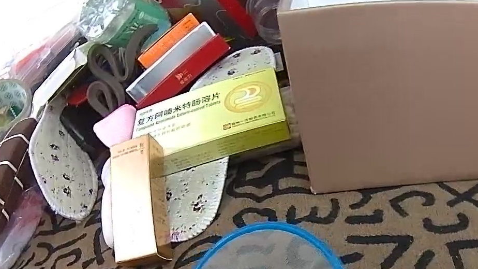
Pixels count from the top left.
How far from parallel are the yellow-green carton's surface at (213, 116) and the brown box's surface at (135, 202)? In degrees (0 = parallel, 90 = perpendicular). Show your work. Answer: Normal (right, down, forward): [-0.29, -0.67, -0.68]
Other normal: [-0.26, -0.42, -0.87]
Result: 18°
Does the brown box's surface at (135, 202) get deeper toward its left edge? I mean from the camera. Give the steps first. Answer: Normal (right, down, forward): [-0.26, -0.42, -0.87]
Result: yes
